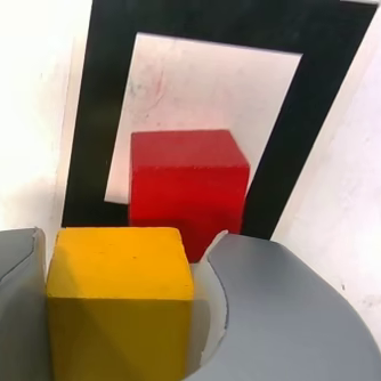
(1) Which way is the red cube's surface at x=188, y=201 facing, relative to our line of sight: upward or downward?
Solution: downward
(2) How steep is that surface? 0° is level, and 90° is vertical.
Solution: 2°
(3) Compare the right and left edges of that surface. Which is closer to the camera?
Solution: the left edge
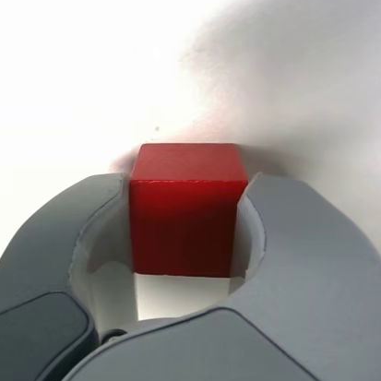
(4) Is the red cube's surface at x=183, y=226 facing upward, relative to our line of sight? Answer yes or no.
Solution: no
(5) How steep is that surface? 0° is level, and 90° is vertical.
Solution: 3°
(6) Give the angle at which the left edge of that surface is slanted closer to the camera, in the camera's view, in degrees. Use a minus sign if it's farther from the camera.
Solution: -3
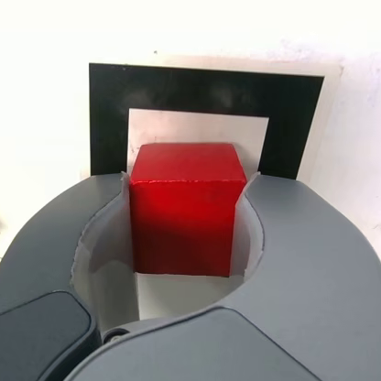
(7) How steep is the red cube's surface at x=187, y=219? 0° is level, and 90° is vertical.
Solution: 8°
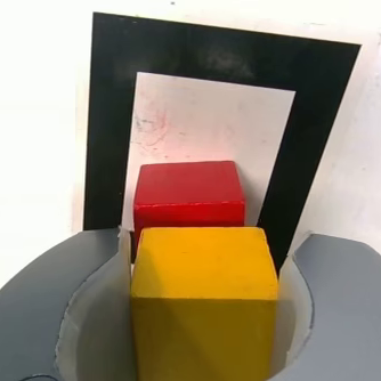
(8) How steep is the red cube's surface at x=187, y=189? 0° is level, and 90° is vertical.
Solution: 88°
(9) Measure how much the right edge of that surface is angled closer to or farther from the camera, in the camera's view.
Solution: closer to the camera by 4°
